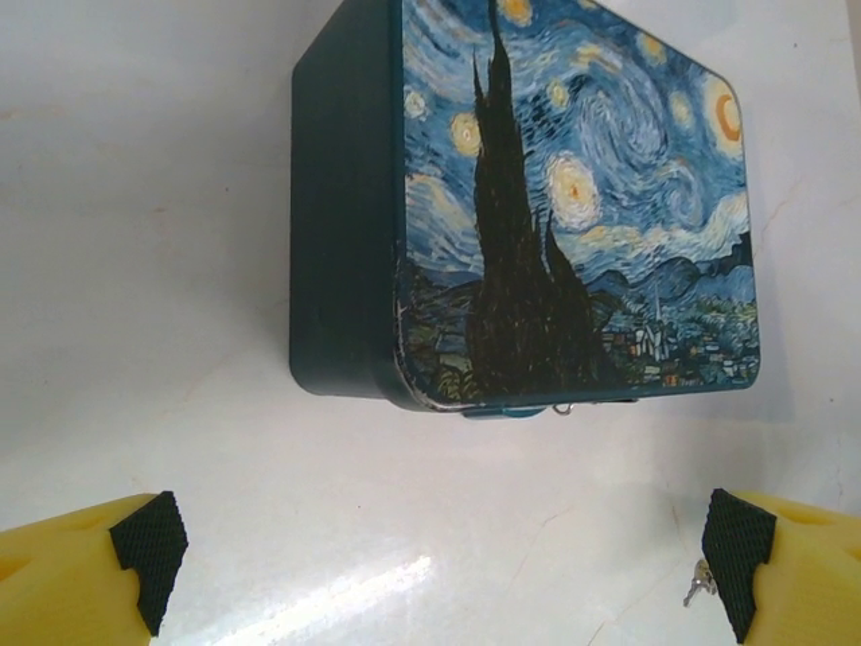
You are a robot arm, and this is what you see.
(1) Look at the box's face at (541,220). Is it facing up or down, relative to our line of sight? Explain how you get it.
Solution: Normal (right, down, forward): x=0.57, y=-0.09, z=-0.82
Result: Up.
